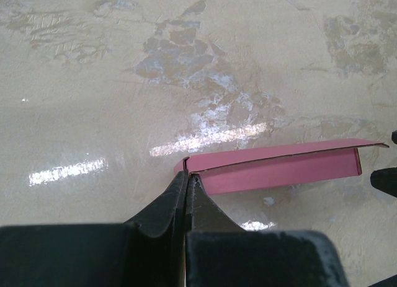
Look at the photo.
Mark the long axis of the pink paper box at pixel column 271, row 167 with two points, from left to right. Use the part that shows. column 174, row 176 and column 390, row 155
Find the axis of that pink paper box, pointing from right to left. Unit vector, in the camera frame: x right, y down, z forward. x=-0.98, y=0.07, z=-0.17
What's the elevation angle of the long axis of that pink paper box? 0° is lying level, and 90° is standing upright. 1 deg
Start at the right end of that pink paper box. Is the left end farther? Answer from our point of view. No
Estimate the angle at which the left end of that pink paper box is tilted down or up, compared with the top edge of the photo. 5 deg down
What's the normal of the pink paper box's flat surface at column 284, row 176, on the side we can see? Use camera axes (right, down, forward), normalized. x=0.20, y=0.18, z=-0.96
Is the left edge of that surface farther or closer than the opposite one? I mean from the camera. Closer
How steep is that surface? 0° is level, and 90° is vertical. 21 deg
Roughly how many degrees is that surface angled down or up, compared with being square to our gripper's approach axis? 38 deg up
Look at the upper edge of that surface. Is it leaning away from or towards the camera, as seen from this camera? Towards
